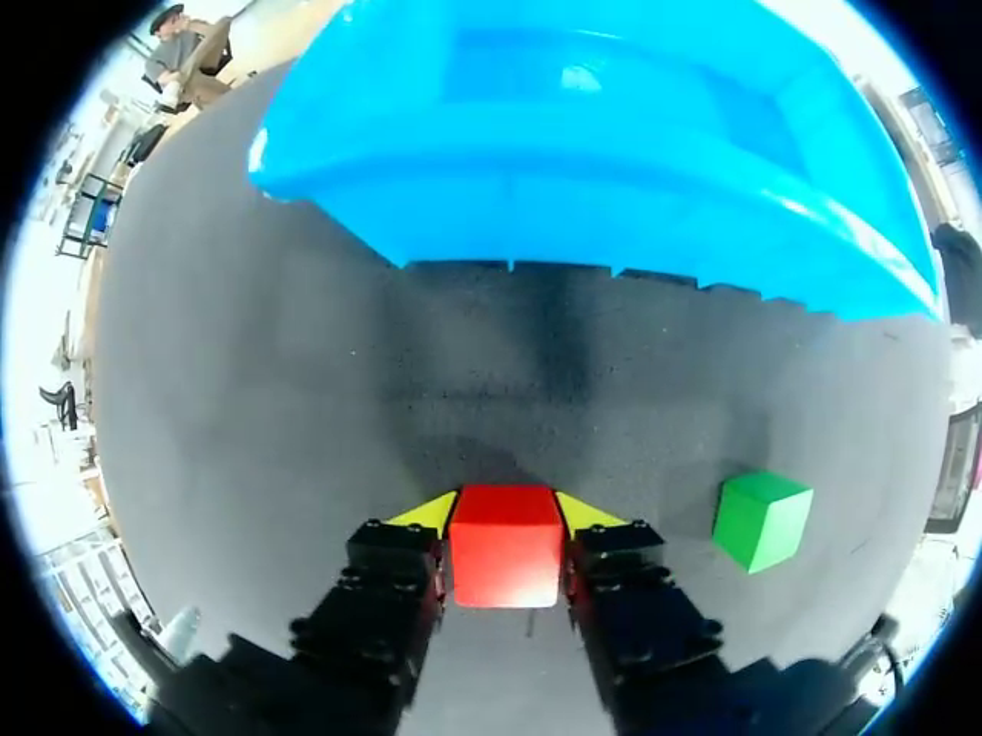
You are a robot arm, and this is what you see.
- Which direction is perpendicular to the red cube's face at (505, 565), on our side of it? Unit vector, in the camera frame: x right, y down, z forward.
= x=-0.07, y=-0.08, z=-0.99
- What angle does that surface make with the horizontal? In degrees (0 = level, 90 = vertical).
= 4 deg
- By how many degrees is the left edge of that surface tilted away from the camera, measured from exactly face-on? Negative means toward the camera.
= 1
